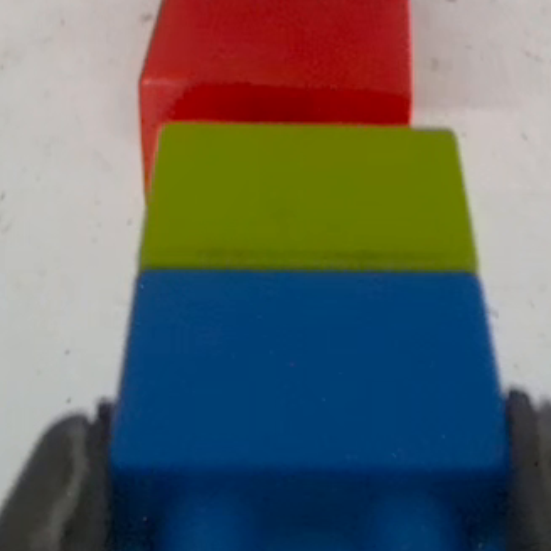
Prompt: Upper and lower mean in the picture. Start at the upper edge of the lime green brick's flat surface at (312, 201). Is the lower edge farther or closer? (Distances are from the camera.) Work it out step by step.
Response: Normal (right, down, forward): [-0.01, -0.69, -0.73]
Result: Closer

